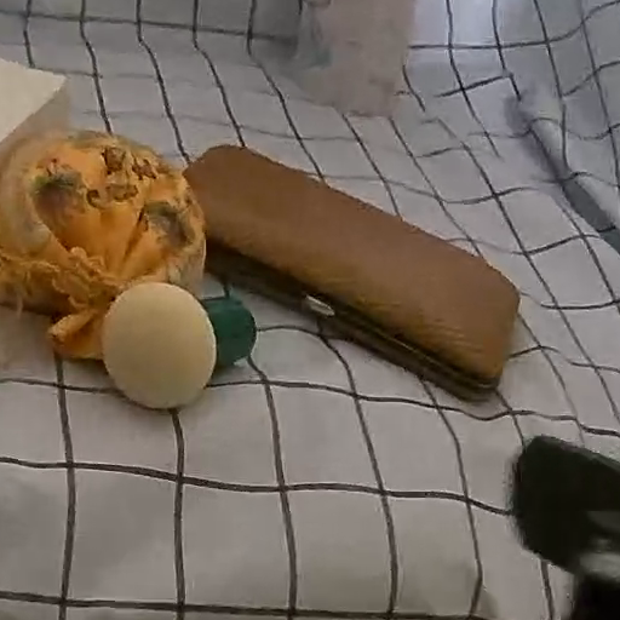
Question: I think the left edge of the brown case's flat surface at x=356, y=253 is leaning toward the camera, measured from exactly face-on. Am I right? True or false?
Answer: True.

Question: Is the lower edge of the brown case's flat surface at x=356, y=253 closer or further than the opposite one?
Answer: Closer.

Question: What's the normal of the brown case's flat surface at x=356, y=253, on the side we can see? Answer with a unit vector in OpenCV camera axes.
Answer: x=0.28, y=-0.76, z=-0.59

